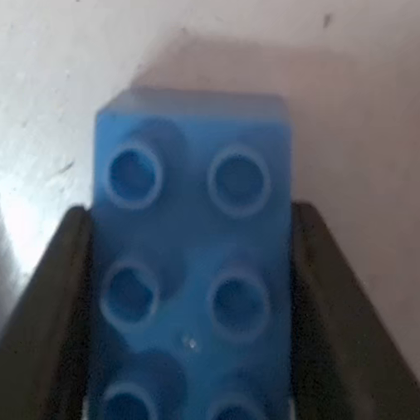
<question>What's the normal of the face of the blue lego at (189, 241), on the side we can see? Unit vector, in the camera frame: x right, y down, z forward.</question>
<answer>x=-0.05, y=0.32, z=-0.95</answer>
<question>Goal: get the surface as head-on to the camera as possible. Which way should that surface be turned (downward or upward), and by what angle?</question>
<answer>turn it up by 21 degrees</answer>
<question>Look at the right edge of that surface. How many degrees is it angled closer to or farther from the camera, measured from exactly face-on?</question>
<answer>closer by 5 degrees</answer>
